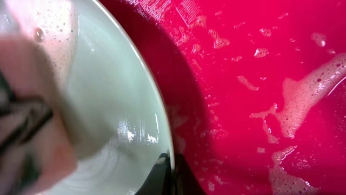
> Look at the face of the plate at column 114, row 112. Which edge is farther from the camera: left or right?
Left.
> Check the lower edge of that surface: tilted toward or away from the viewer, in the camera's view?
Away.
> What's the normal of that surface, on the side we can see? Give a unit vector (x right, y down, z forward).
x=-0.28, y=0.21, z=-0.94
